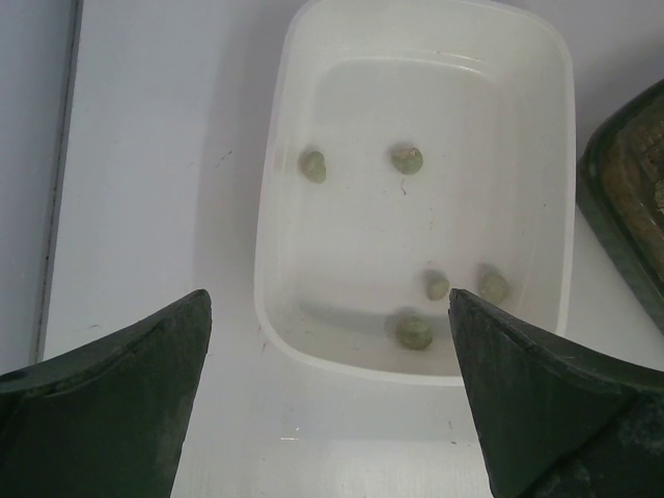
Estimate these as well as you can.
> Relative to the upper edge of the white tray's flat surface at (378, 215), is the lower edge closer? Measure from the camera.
yep
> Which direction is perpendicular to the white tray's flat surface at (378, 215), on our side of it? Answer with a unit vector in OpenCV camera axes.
[0.01, -0.13, -0.99]
